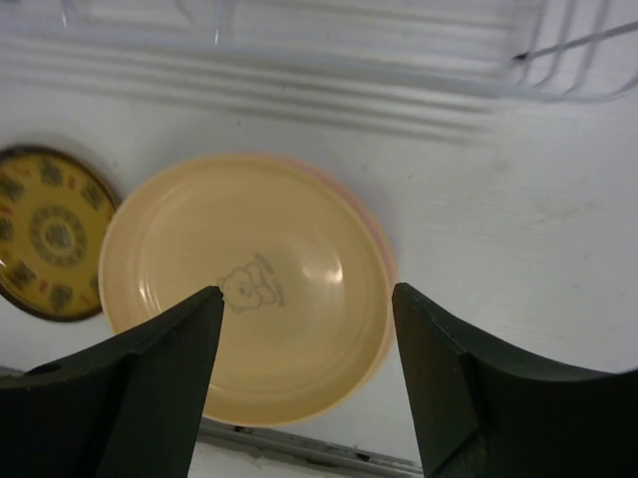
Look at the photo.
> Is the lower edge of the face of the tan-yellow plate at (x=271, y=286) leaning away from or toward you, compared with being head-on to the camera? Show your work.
Normal (right, down, forward): (-0.13, 0.26, -0.96)
Result: away from me
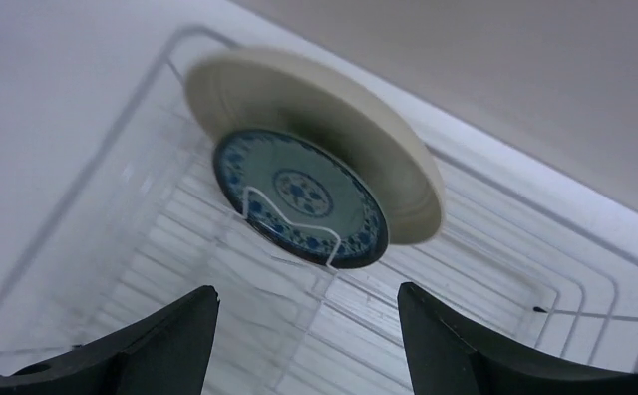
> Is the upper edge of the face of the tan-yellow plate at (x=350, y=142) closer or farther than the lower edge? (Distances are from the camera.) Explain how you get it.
Normal (right, down, forward): (-0.55, 0.77, -0.33)
Result: closer
